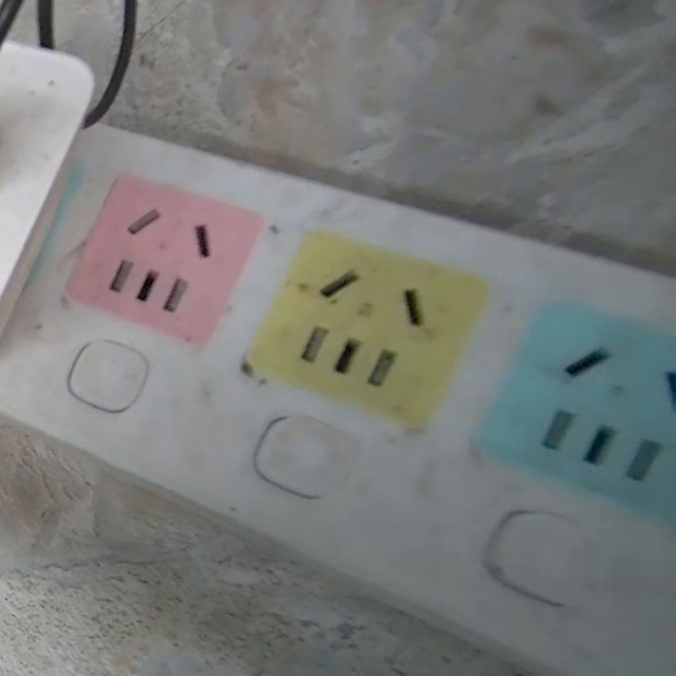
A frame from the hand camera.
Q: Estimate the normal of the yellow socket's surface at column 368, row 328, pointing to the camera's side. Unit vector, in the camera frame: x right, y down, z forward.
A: x=0.36, y=-0.17, z=-0.92
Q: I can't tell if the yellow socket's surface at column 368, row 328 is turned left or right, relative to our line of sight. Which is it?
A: Right.
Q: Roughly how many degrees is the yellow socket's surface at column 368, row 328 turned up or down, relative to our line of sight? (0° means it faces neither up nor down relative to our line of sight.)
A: Up by 12°.
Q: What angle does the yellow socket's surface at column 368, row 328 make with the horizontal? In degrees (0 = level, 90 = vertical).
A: 0°.
